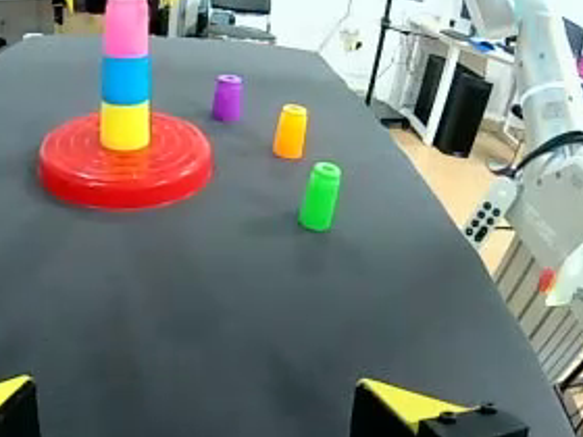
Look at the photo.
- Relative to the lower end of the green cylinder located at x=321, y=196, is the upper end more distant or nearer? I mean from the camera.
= nearer
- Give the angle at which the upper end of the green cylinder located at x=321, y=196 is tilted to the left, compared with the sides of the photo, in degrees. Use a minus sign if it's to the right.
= -15
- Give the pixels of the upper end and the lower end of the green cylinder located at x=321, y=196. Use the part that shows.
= x=329, y=162 and x=312, y=230
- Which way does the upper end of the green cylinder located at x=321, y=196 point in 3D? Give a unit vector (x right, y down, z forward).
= (0.21, -0.86, -0.46)
